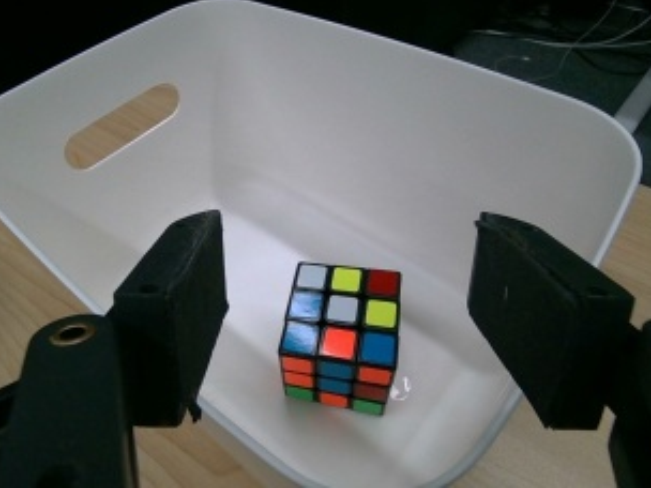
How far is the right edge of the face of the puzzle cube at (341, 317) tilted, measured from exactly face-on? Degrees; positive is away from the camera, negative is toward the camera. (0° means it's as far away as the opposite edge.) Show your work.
Normal (right, down, forward): [-0.04, -0.63, -0.77]
Result: 0
